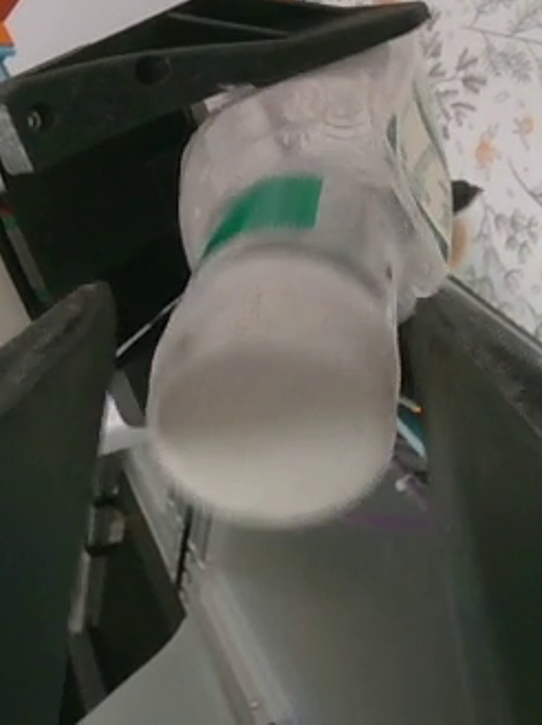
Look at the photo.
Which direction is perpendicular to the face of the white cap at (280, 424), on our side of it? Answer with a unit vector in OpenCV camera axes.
x=-0.15, y=0.30, z=-0.94
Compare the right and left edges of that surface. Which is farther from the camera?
the left edge
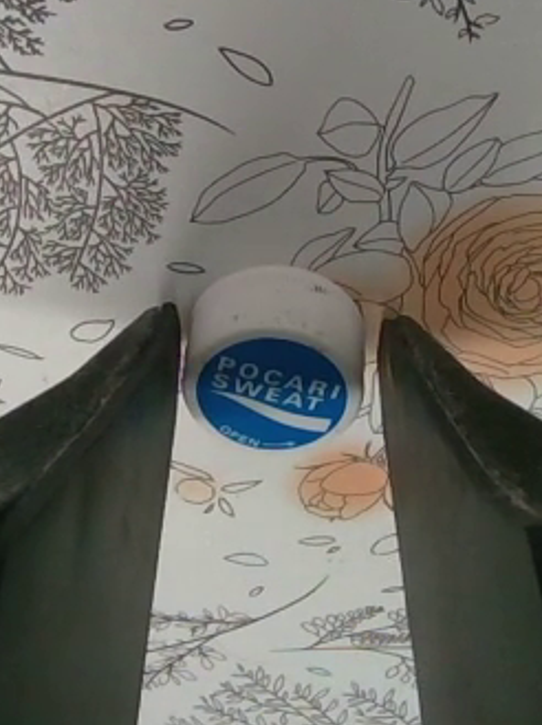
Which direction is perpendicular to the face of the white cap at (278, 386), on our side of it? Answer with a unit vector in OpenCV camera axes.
x=-0.04, y=0.64, z=-0.77
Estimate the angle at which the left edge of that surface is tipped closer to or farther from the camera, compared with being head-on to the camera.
farther from the camera by 3°
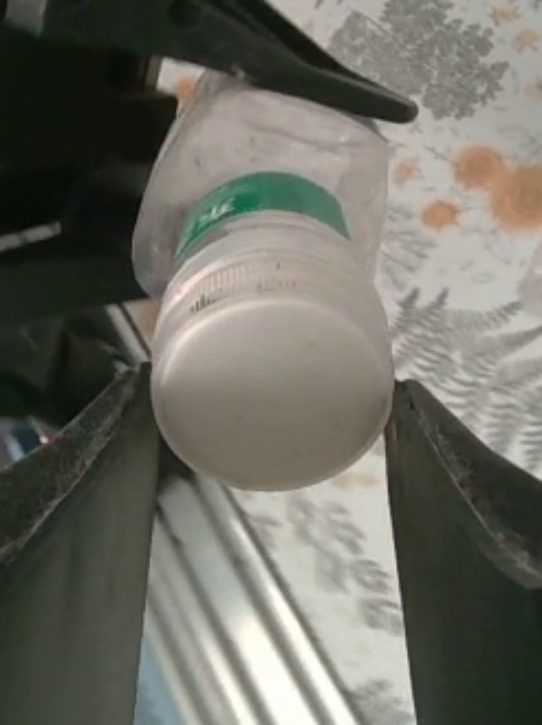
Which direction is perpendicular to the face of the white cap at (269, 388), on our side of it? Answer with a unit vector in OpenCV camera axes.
x=0.01, y=0.45, z=-0.90
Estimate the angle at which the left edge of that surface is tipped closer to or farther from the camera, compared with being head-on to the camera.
closer to the camera by 1°
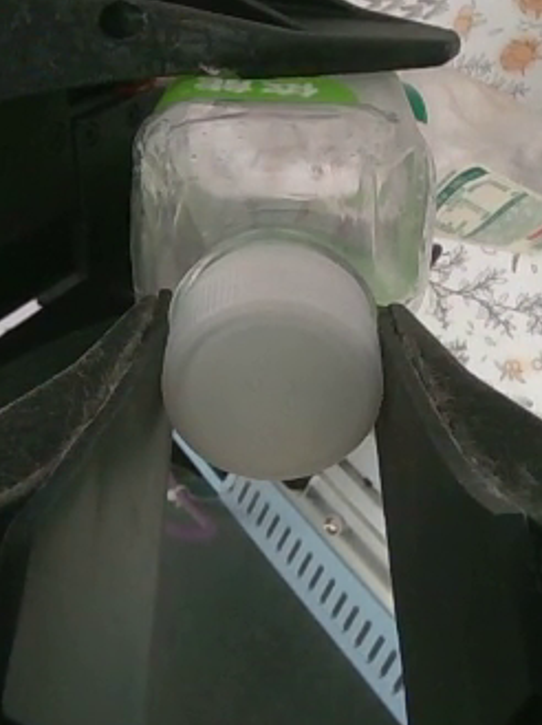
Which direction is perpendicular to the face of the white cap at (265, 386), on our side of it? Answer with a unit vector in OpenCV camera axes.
x=0.01, y=0.40, z=-0.92
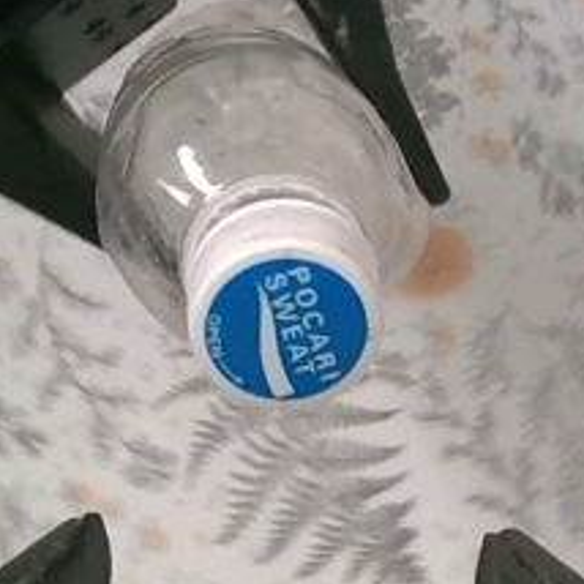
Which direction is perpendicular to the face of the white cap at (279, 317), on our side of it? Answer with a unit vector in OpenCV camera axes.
x=0.08, y=0.36, z=-0.93
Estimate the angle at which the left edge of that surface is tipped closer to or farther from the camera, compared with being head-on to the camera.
closer to the camera by 5°
